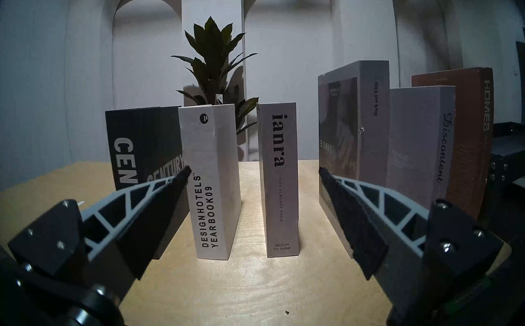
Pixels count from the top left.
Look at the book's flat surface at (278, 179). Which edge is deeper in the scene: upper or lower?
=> lower
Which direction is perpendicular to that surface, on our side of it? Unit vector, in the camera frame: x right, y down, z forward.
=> [0.06, 0.29, -0.96]
